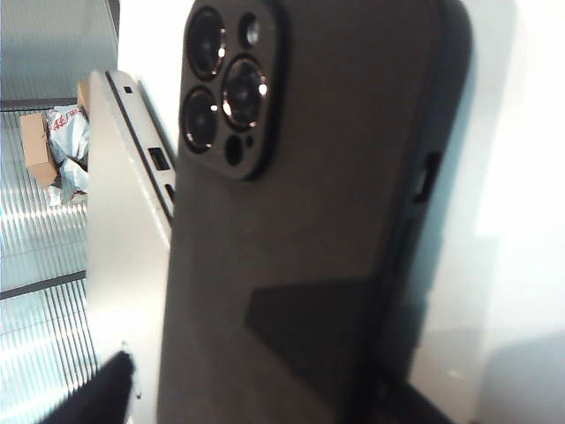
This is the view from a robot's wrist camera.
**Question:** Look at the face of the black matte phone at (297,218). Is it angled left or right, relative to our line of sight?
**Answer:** Left.

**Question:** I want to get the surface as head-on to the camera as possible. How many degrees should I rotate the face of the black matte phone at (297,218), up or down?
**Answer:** Turn it 11° up.

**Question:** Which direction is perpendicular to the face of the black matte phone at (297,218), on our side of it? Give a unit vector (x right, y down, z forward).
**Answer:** [-0.72, 0.13, -0.68]

